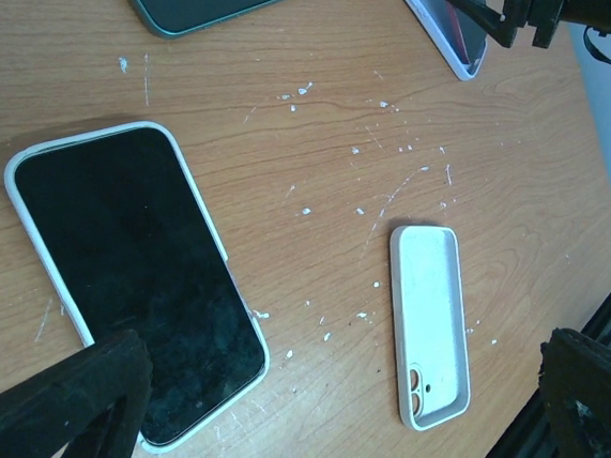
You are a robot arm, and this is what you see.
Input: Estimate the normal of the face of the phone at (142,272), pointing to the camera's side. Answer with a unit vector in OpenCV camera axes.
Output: (0.56, -0.11, -0.82)
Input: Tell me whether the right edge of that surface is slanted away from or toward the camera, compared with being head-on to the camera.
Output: Away
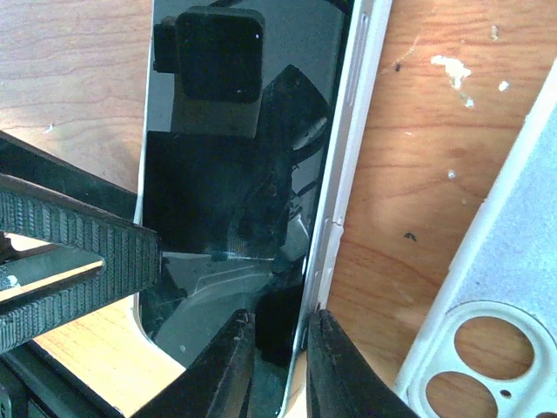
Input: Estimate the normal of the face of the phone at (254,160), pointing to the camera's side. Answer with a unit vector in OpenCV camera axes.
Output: (-0.46, 0.14, -0.88)
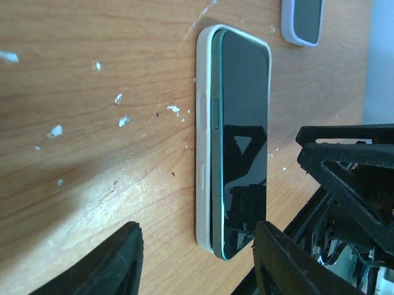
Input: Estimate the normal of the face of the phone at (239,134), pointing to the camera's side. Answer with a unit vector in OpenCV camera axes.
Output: (0.75, 0.08, -0.66)
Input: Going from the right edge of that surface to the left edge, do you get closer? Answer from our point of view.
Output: Yes
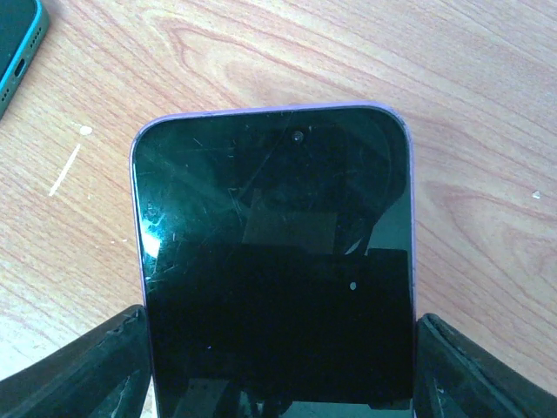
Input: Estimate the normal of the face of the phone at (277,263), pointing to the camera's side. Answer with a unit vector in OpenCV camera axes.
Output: (-0.05, 0.10, -0.99)
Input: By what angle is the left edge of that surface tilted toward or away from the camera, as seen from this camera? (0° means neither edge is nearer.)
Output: 3° away
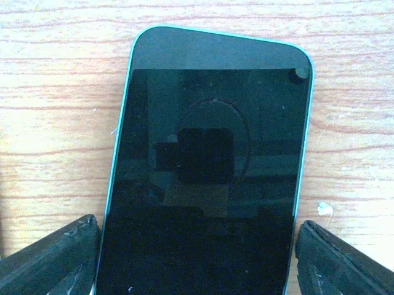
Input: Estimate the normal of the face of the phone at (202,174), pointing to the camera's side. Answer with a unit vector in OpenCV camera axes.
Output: (0.02, -0.03, -1.00)
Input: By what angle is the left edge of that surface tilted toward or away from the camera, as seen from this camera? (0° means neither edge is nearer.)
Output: 2° toward
